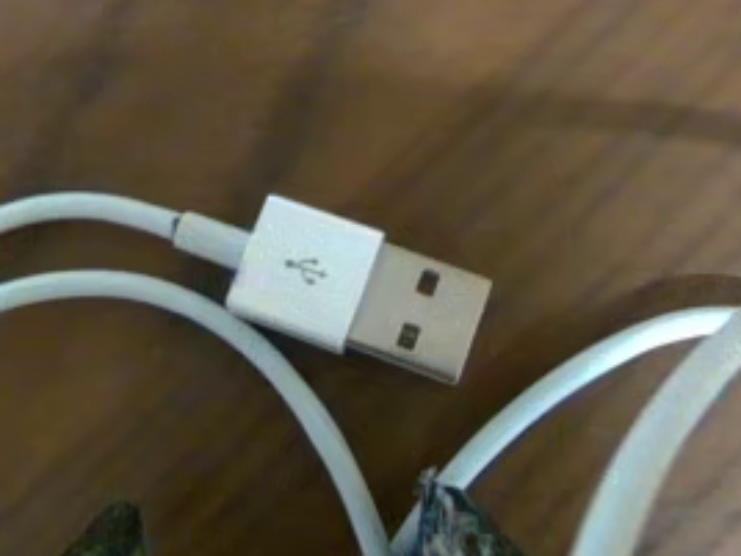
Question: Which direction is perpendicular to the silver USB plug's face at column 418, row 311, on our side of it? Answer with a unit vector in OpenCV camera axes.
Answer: x=0.01, y=-0.08, z=-1.00

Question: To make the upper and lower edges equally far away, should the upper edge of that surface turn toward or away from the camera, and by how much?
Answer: turn it toward the camera by 3 deg

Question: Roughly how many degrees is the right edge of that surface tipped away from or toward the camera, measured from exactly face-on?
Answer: away by 4 deg

